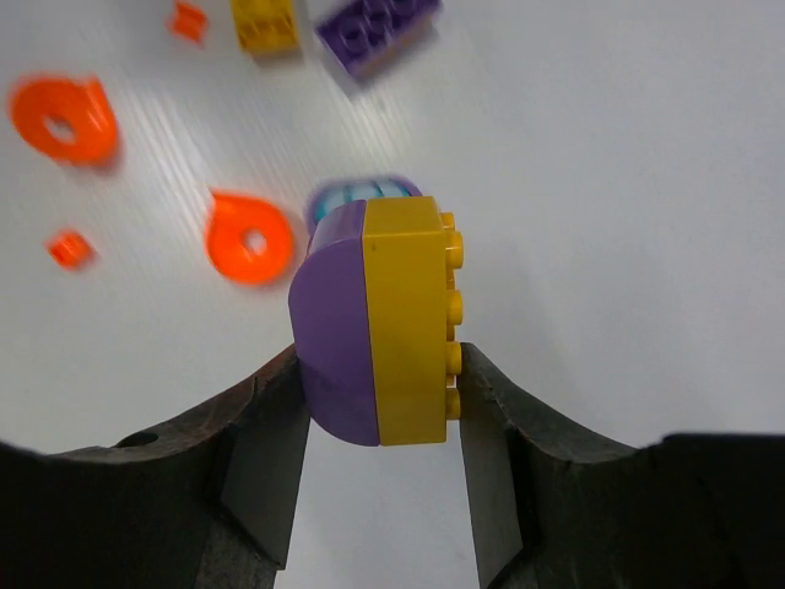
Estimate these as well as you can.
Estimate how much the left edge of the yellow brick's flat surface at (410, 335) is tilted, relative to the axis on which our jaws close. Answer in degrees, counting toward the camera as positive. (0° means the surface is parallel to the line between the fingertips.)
2
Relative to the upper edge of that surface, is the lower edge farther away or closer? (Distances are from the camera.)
farther away
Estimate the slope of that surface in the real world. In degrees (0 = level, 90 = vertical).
21°
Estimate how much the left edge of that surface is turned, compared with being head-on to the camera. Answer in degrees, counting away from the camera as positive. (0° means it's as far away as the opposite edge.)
-2
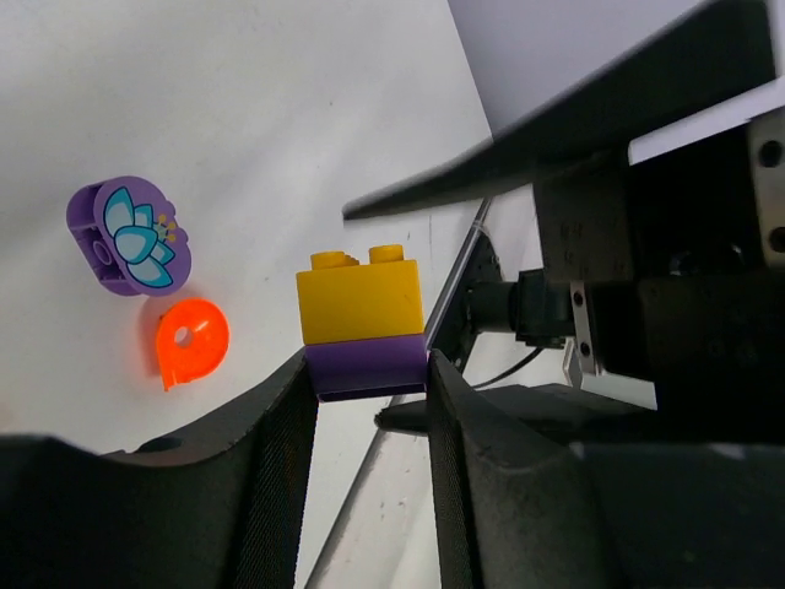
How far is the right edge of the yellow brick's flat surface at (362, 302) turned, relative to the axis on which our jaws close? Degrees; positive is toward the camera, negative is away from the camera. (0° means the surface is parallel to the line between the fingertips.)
0
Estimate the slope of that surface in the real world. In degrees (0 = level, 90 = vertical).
55°
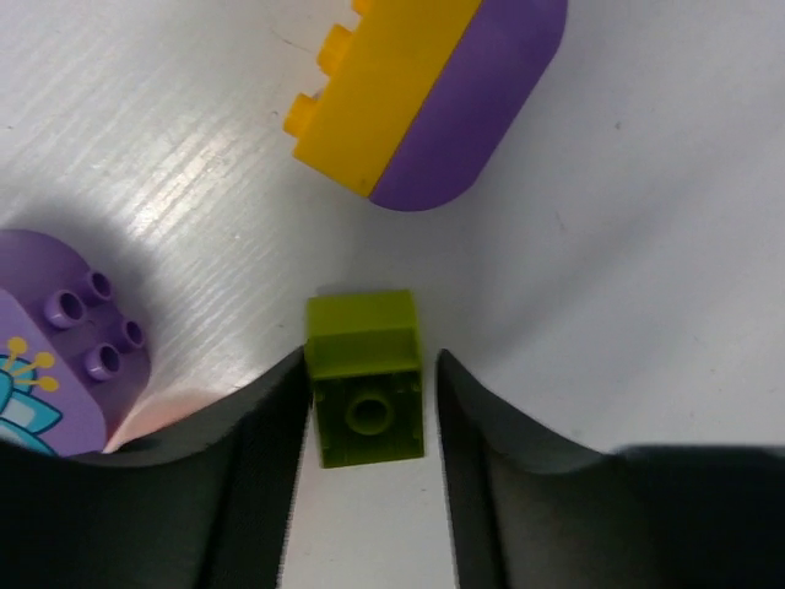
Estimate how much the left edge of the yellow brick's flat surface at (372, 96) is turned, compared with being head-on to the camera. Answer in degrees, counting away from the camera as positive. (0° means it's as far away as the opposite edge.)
-1
